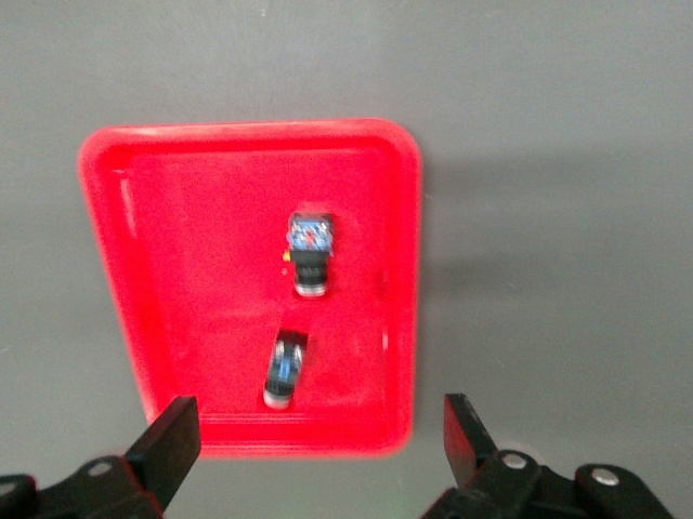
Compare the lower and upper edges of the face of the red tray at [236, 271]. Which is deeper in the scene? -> the lower edge
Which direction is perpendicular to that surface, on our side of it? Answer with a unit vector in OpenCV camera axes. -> x=-0.03, y=0.38, z=-0.92
